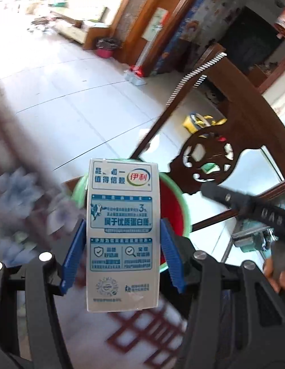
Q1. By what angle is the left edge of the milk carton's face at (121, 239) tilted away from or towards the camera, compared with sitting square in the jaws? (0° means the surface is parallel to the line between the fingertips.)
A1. Towards the camera by 12°.

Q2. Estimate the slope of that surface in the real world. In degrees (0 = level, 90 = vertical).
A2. 16°.

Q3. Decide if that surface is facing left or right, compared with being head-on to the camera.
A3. Right.

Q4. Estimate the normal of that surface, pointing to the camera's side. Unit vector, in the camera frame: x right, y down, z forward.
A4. [0.32, -0.22, -0.92]

